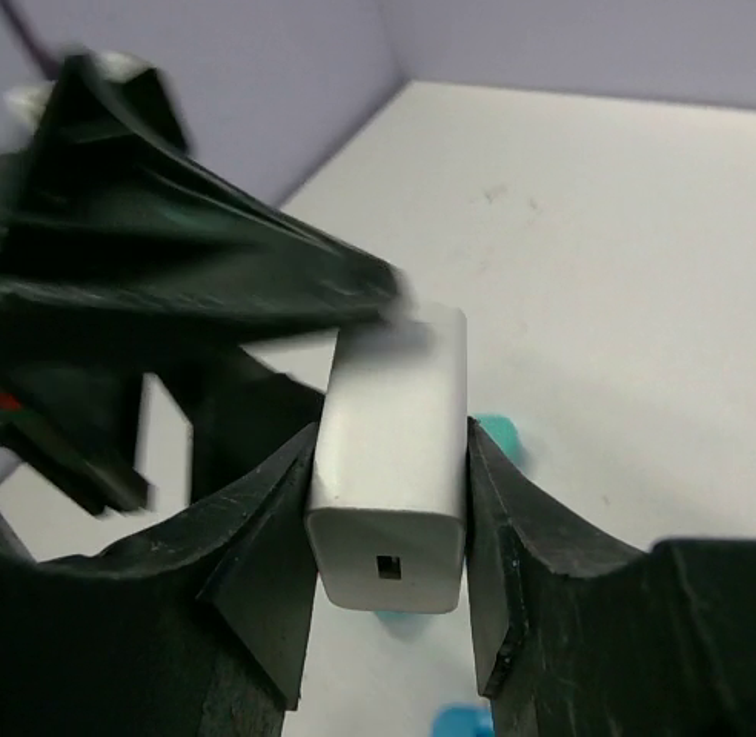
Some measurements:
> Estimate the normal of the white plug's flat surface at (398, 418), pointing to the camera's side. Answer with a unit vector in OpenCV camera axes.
(-0.03, -0.68, -0.73)
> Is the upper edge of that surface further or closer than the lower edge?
further
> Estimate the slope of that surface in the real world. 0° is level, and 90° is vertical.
20°
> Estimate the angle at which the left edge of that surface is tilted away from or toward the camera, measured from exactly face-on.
1° away
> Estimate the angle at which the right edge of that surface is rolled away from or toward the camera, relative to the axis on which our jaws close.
1° away
